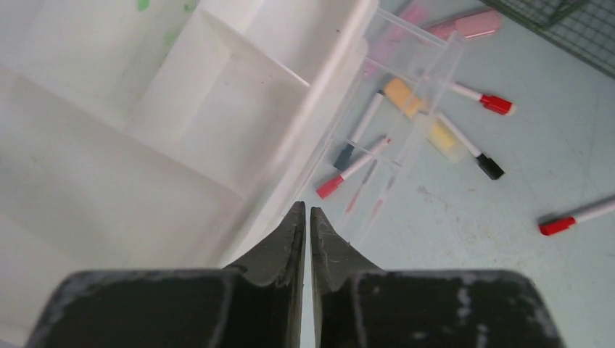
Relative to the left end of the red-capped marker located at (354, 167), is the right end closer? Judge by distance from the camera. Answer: No.
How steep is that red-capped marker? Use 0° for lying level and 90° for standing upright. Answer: 7 degrees.
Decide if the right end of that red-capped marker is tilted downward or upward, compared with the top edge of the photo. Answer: Up.
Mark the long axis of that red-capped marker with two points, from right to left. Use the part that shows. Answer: (390, 139) and (319, 195)
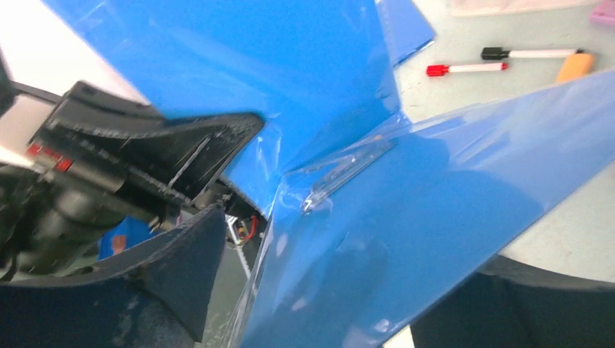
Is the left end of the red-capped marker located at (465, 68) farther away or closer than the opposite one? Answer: Farther away.
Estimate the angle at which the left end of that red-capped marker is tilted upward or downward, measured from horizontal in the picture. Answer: Down by 3 degrees.
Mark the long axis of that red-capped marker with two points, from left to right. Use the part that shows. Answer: (426, 70) and (507, 66)
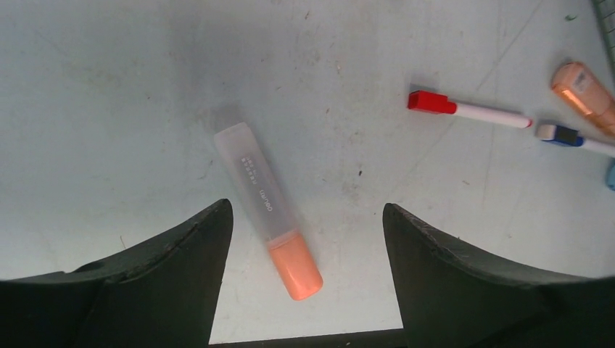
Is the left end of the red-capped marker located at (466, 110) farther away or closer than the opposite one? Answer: Closer.
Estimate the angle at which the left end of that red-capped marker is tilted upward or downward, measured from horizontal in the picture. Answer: Up by 12 degrees.
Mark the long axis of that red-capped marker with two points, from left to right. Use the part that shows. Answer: (408, 98) and (532, 124)
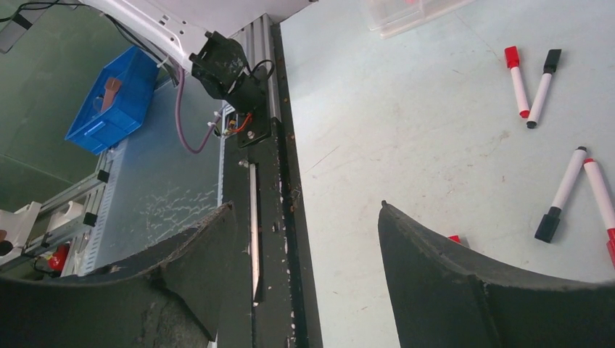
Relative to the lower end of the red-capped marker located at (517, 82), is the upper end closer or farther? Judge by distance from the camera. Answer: Farther.
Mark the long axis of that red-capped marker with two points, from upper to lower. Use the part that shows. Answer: (509, 47) and (525, 118)
